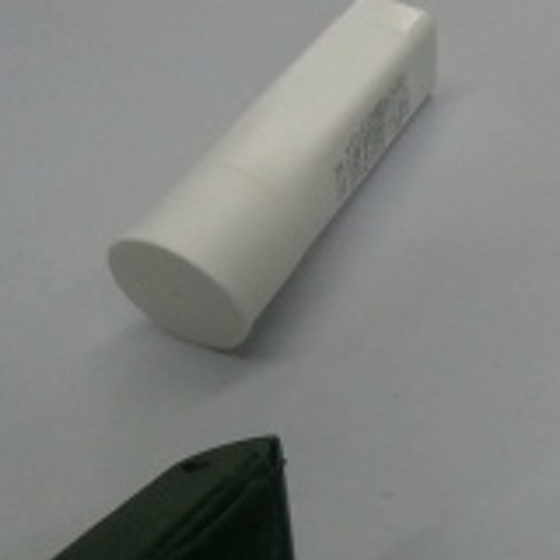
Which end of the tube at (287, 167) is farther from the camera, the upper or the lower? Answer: The upper end
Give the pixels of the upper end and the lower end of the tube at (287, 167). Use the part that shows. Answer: (423, 10) and (154, 323)
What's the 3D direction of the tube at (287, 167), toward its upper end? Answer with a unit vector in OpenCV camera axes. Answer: x=0.50, y=-0.67, z=0.54
